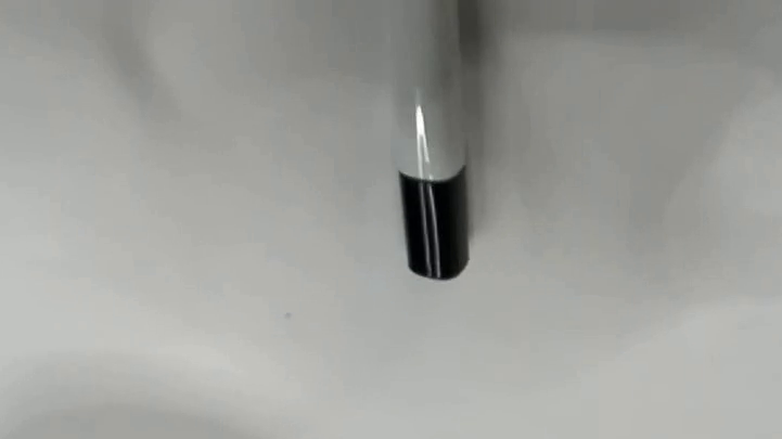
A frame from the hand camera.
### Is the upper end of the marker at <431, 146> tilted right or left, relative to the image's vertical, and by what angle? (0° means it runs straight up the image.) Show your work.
Ends: upper <421, 0>; lower <439, 279>
Result: Left by 4 degrees.

